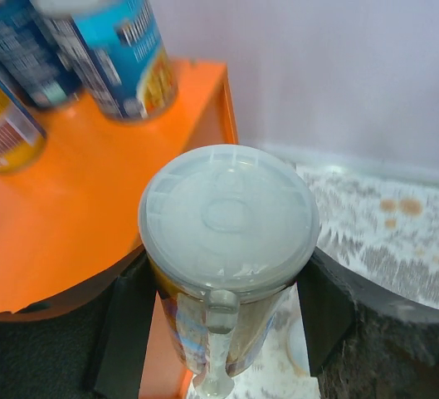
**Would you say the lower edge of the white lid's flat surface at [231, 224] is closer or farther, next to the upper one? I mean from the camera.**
closer

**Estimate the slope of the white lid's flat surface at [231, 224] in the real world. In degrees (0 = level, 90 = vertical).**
10°

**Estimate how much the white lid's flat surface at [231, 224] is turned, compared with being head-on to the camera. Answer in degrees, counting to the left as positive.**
-2

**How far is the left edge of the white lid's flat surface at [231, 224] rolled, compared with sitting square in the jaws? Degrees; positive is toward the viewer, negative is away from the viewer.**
2

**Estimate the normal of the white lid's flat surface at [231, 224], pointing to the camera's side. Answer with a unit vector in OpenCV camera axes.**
x=0.01, y=-0.57, z=-0.82

